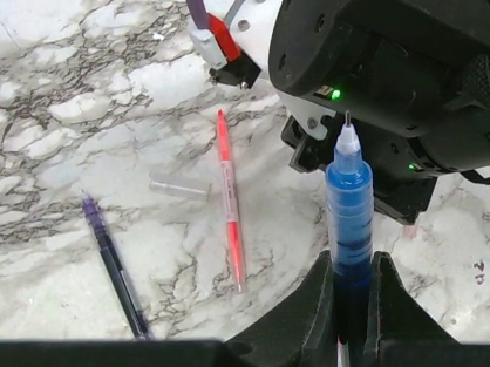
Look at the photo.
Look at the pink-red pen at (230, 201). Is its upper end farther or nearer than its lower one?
Farther

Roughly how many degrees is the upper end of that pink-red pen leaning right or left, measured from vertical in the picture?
7° left

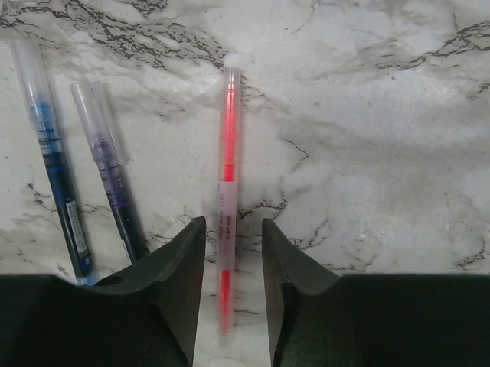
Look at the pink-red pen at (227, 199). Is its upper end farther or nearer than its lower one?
Nearer

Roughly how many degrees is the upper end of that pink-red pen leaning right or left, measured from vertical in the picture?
2° right

